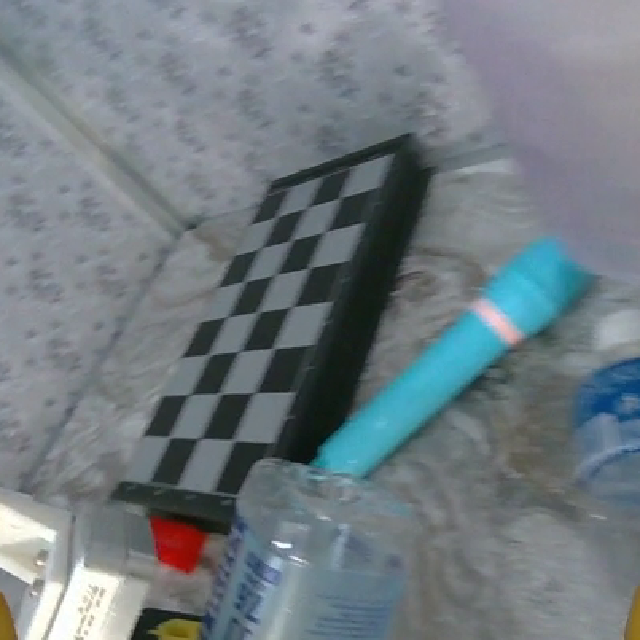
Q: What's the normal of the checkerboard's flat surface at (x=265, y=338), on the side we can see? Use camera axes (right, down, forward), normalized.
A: x=-0.58, y=-0.58, z=-0.57
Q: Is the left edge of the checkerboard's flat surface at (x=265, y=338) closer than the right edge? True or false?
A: False.
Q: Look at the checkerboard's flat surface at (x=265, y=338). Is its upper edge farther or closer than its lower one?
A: Farther.
